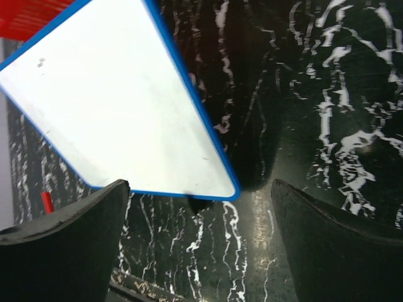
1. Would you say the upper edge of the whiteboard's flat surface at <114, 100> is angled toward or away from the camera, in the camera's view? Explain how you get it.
Normal (right, down, forward): (-0.44, 0.63, -0.64)
Result: Toward
